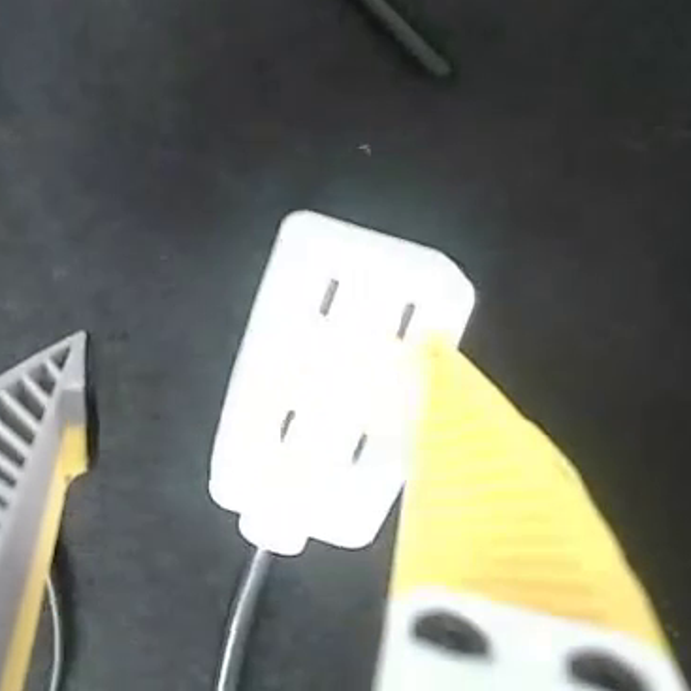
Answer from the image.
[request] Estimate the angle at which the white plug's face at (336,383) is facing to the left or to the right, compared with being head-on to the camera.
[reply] Right by 7 degrees
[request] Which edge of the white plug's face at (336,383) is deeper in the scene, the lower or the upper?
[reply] Lower
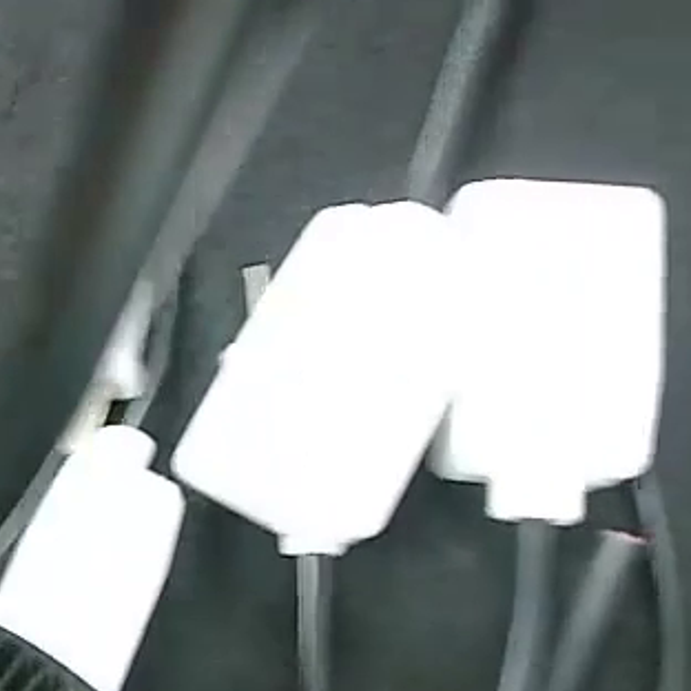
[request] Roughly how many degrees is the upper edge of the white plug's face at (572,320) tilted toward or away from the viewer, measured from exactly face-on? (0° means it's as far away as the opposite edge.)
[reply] Away by 20 degrees
